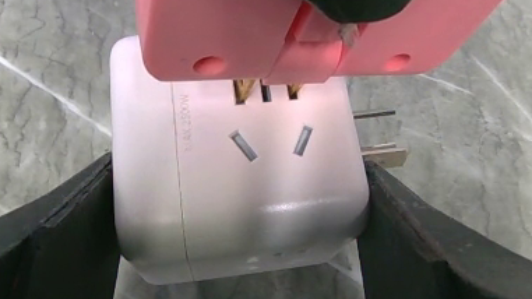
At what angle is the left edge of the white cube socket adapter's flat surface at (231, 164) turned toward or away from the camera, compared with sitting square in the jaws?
toward by 5°
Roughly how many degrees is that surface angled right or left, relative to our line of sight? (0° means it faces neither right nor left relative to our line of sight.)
right by 1°
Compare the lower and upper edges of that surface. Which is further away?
upper
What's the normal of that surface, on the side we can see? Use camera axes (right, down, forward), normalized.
[0.08, -0.32, -0.94]
